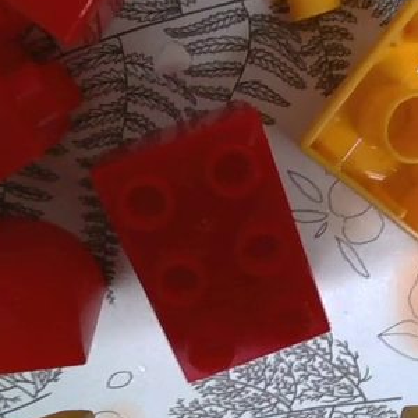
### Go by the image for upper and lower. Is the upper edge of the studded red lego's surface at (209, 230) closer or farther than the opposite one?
closer

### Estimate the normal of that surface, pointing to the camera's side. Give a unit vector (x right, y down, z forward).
(0.05, 0.25, -0.97)

